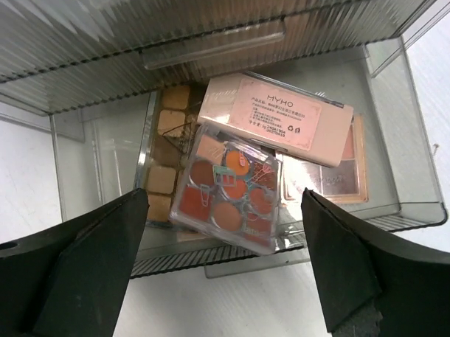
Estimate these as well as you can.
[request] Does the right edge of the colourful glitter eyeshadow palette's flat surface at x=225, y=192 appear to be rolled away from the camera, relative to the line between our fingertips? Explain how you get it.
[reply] Normal (right, down, forward): (0.19, -0.10, -0.98)
Line between the fingertips: (1.00, 0.01, -0.04)
Result: yes
